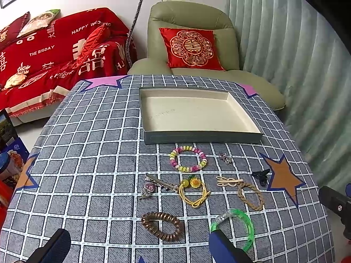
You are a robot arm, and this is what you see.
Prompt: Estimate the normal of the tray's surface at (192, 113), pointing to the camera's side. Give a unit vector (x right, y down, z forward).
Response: x=0.11, y=-0.77, z=-0.63

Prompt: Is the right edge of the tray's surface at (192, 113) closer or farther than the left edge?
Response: farther

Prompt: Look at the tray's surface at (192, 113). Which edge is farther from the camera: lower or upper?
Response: upper

